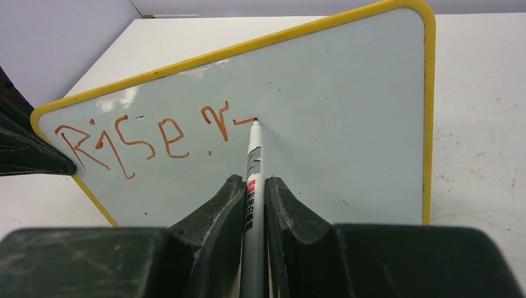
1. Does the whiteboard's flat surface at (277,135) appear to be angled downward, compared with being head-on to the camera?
Yes
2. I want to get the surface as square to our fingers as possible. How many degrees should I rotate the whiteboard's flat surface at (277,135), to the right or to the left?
Turn it to the right by 7 degrees
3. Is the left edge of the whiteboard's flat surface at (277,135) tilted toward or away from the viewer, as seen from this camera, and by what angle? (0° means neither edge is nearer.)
Away from the viewer by 3 degrees
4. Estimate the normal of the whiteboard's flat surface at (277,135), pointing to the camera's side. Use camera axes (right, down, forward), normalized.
(-0.10, 0.53, -0.84)
